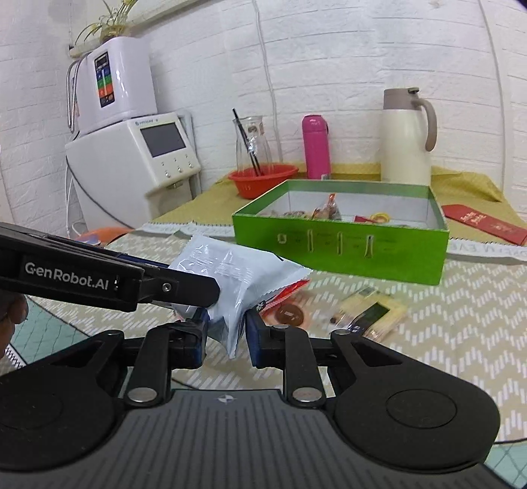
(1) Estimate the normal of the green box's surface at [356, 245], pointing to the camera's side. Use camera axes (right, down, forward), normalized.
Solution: x=-0.44, y=0.43, z=-0.79
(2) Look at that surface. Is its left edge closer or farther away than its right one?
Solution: Farther away
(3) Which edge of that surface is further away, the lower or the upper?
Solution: Lower
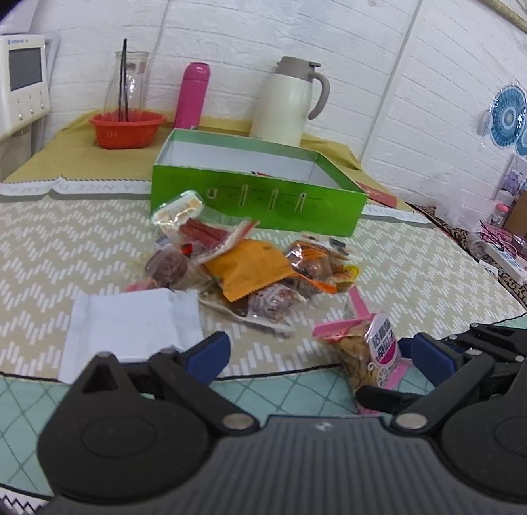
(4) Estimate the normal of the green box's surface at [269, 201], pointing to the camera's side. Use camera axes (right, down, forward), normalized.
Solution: x=0.18, y=0.59, z=-0.78
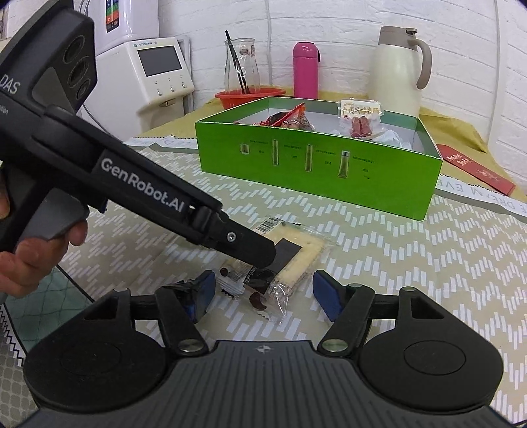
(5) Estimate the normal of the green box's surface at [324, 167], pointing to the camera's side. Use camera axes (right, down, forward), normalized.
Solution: x=-0.46, y=0.55, z=-0.70
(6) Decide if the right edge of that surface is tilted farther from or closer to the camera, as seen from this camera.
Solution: Closer
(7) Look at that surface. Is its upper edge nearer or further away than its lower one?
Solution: Nearer
